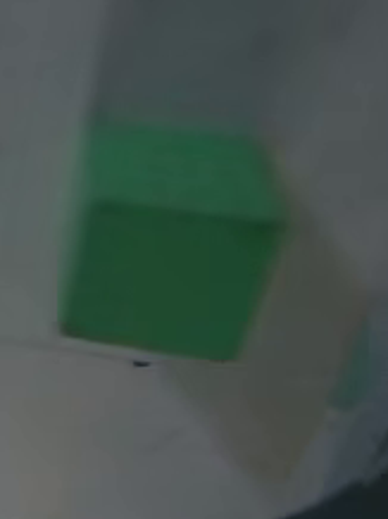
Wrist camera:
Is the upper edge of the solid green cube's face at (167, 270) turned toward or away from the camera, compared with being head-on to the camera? toward
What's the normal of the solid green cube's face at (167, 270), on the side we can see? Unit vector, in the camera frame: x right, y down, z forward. (0.11, 0.52, -0.85)
